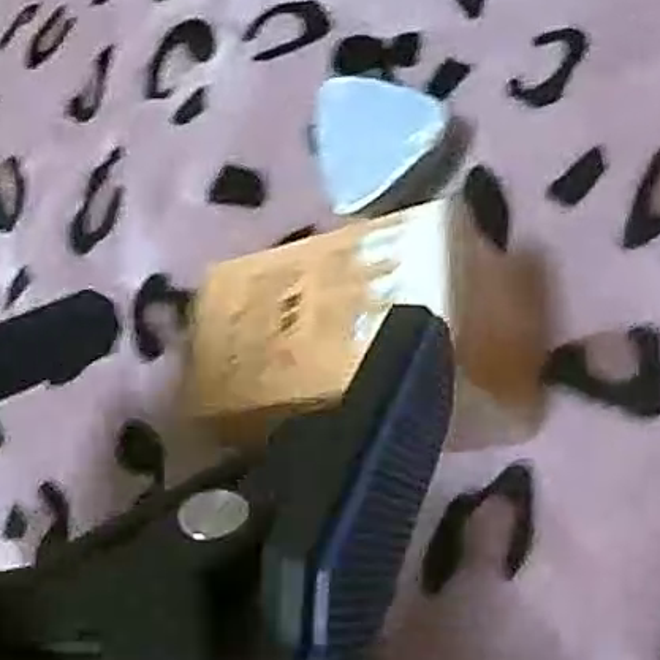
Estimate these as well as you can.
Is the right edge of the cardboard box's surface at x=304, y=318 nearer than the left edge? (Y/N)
Y
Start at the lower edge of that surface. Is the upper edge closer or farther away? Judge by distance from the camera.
farther away
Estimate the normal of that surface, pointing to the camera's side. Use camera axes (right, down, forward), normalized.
[-0.58, -0.34, -0.74]
